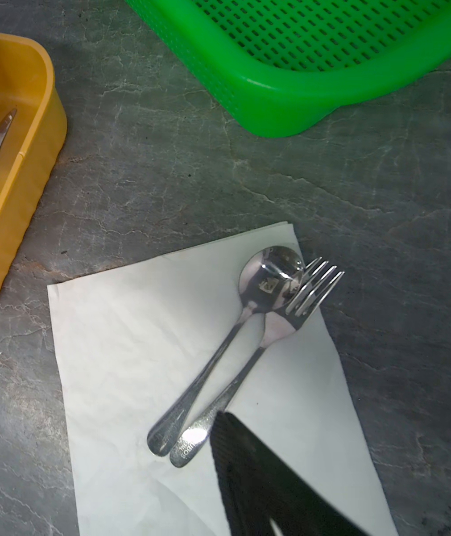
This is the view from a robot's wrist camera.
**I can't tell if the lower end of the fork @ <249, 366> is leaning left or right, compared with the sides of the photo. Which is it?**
Left

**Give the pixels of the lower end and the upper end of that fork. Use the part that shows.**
<171, 463> and <332, 263>

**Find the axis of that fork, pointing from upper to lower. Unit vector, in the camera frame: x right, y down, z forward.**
(-0.59, 0.77, -0.23)

